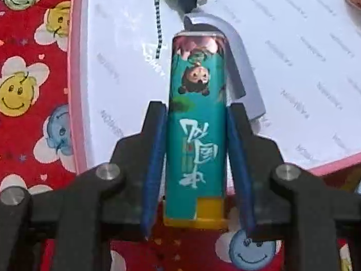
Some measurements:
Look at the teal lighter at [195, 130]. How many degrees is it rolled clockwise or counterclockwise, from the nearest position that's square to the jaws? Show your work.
Ends: upper [198, 31]; lower [191, 228]
Axis, lower to upper (right, down, forward): x=0.05, y=-0.99, z=0.16
Fingers: x=0.02, y=-0.56, z=0.83
Result: 3° clockwise

